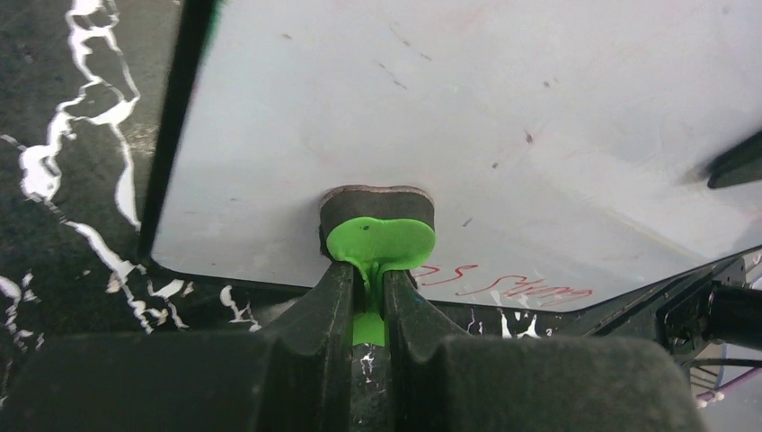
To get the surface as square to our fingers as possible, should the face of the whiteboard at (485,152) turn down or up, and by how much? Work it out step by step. Normal (right, down, forward): [0.12, 0.84, -0.53]
Fingers: [-0.01, -0.76, 0.65]
Result: turn it 8 degrees up
